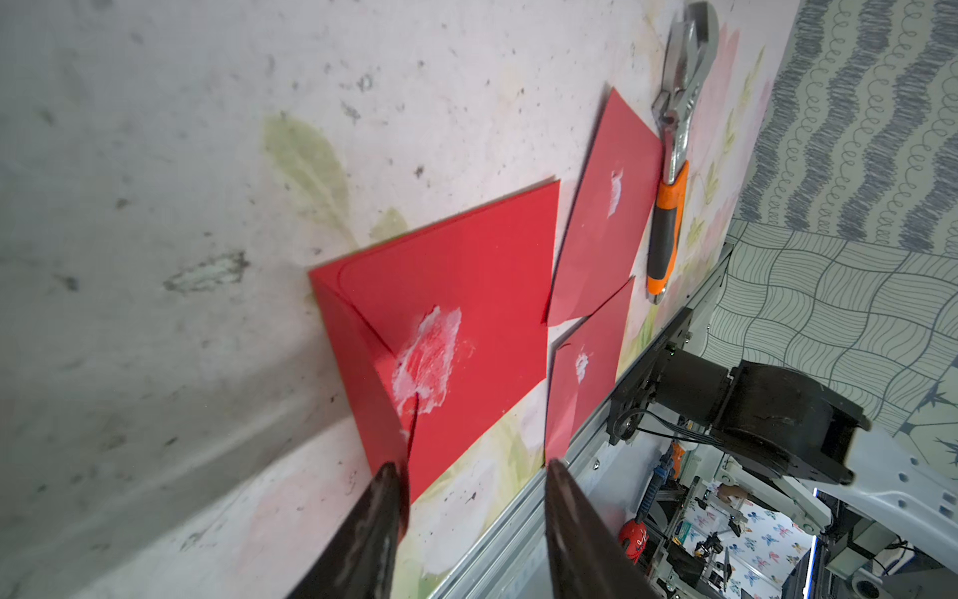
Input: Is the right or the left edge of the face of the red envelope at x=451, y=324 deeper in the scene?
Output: right
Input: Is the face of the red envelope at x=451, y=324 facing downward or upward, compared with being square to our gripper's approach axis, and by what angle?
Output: 0°
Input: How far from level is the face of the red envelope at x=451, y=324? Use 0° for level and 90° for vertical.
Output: 1°
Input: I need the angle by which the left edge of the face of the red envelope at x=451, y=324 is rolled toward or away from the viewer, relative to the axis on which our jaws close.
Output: 43° toward
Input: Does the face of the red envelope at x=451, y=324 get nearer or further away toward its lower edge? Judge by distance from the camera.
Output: further away
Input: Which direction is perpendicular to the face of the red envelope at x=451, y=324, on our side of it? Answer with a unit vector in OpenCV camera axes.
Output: x=0.70, y=0.34, z=-0.63
